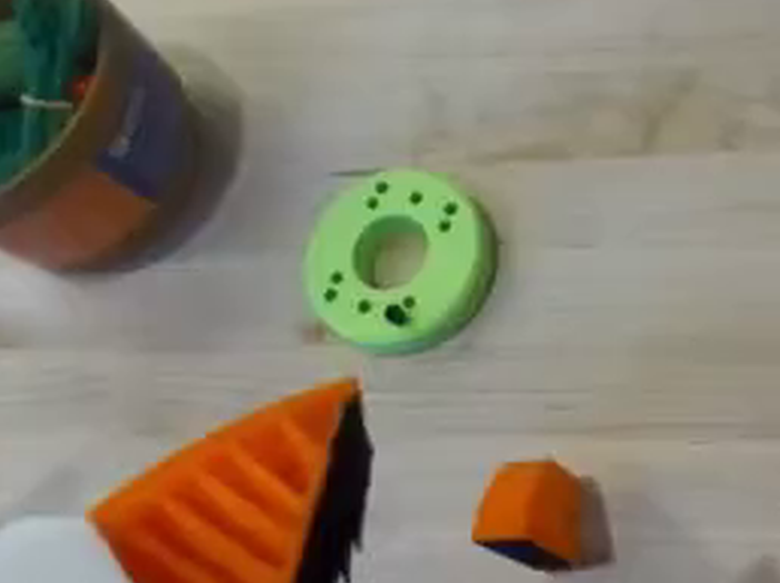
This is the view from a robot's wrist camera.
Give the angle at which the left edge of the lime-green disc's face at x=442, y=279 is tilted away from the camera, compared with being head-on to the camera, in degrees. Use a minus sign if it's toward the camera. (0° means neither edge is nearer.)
23
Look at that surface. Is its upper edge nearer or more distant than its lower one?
more distant
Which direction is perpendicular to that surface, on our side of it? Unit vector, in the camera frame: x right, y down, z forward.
x=-0.41, y=-0.35, z=-0.84
